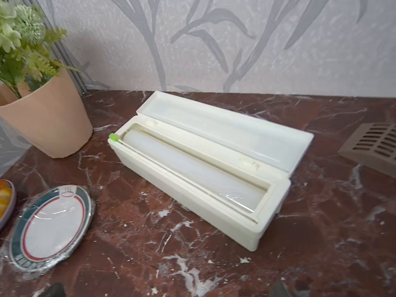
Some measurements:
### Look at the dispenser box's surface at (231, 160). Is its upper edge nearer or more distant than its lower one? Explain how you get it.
Normal (right, down, forward): (-0.20, -0.68, -0.71)
Result: more distant

